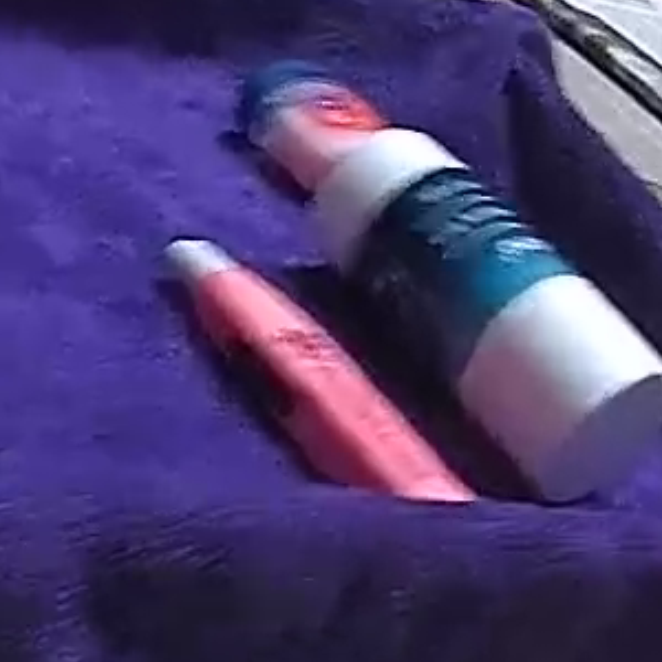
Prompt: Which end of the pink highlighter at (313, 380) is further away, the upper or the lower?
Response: Upper

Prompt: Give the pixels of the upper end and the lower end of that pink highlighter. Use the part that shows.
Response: (172, 243) and (447, 523)

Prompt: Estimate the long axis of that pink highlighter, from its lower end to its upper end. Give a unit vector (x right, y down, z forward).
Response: (-0.65, -0.62, 0.45)

